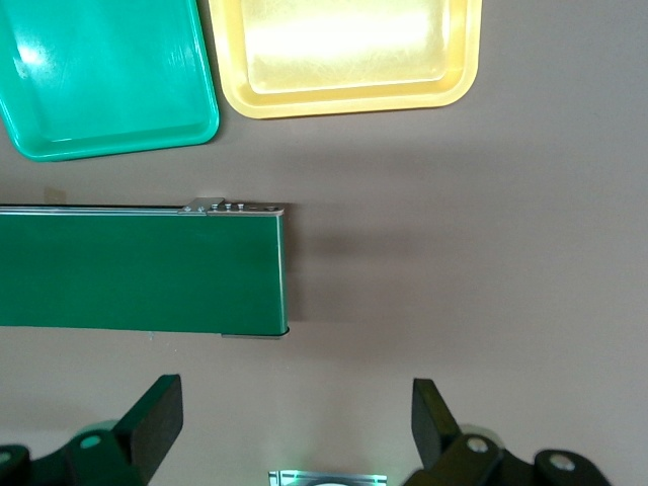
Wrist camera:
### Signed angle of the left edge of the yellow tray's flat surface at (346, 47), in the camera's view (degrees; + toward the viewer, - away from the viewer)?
-1

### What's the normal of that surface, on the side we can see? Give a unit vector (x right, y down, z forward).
[-0.07, 0.35, -0.93]

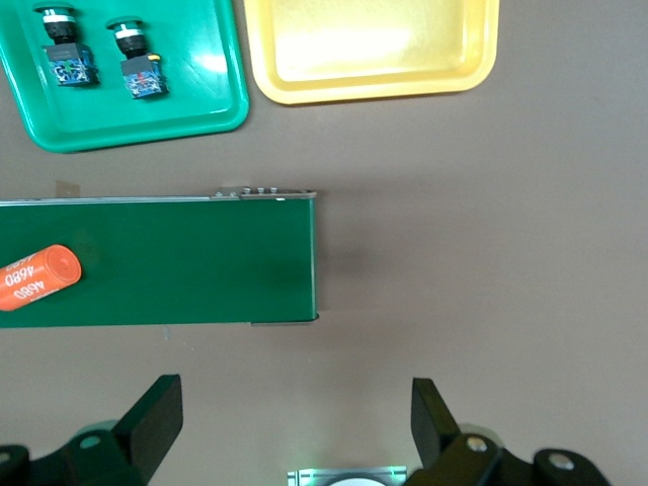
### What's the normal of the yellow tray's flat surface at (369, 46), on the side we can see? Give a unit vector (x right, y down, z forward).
[0.02, 0.30, -0.95]

